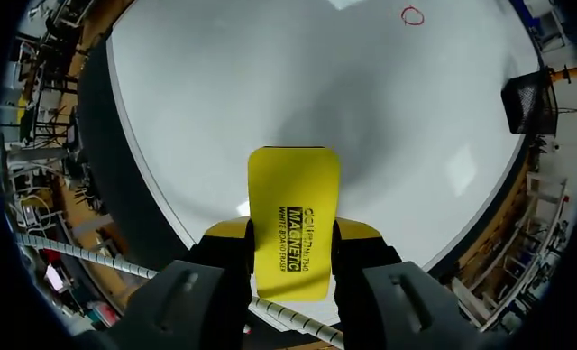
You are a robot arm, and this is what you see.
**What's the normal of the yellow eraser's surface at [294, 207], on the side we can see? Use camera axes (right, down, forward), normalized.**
[-0.03, 0.14, -0.99]

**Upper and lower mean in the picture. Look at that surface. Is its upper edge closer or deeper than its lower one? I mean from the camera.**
closer

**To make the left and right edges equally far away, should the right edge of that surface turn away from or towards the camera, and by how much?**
0 degrees

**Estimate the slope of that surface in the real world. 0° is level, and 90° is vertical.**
5 degrees

